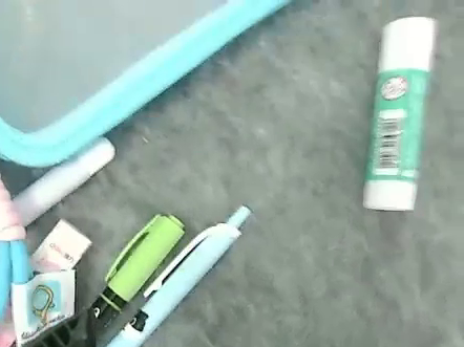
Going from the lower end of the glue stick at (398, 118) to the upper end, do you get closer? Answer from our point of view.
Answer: Nope.
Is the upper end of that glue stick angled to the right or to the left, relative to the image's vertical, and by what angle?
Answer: Right by 7 deg.
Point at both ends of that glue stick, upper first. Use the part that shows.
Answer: (409, 17) and (387, 210)
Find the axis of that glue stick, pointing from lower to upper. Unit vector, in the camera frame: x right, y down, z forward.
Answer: x=0.09, y=-0.99, z=0.14
